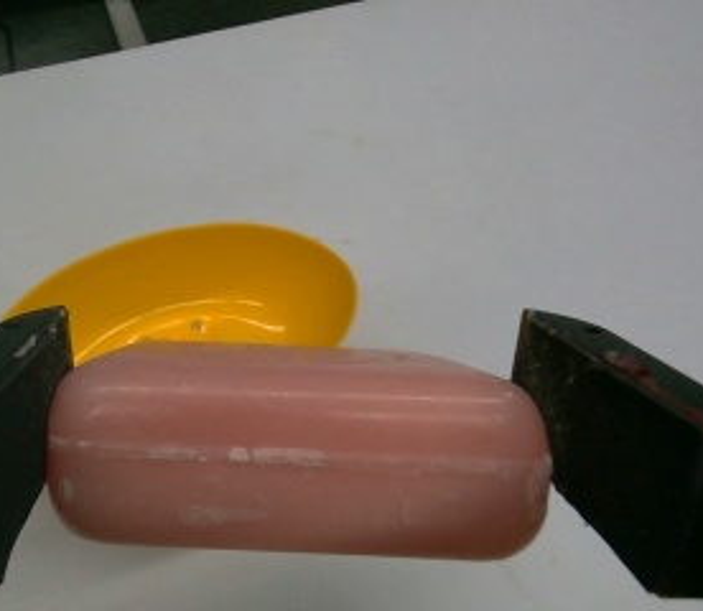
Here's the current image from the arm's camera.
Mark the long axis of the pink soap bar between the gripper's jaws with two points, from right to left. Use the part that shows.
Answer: <550, 485> and <46, 441>
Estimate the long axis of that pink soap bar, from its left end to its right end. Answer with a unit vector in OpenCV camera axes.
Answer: [0.98, 0.08, 0.17]
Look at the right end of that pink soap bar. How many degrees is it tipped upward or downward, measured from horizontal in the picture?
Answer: 5 degrees down
